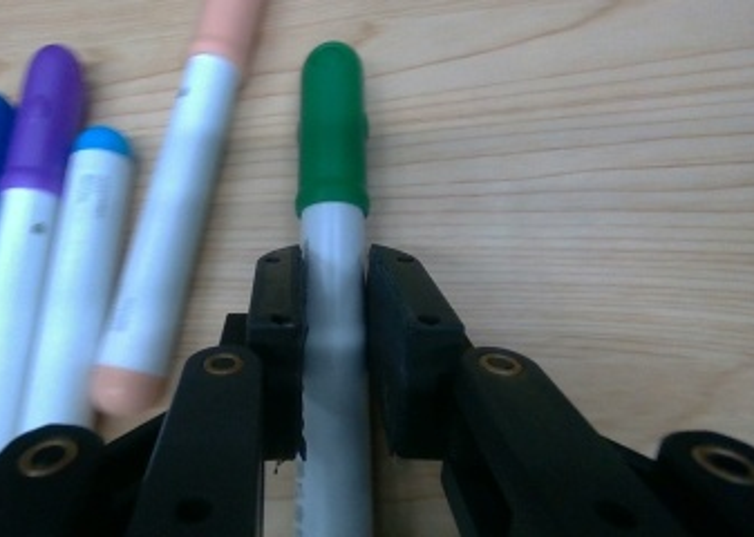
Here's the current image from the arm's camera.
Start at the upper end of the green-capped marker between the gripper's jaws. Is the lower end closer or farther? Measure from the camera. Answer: closer
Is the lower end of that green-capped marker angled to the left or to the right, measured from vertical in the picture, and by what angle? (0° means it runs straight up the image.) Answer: 0°
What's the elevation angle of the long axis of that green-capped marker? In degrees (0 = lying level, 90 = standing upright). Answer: 1°
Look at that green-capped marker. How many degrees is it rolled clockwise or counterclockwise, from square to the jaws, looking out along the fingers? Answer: CW by 2°
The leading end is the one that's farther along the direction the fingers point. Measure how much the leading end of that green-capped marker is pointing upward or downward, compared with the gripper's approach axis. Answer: up by 55°
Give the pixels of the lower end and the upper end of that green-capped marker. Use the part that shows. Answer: (332,216) and (332,41)
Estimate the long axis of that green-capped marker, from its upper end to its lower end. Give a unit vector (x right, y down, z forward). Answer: [0.03, 0.95, -0.30]
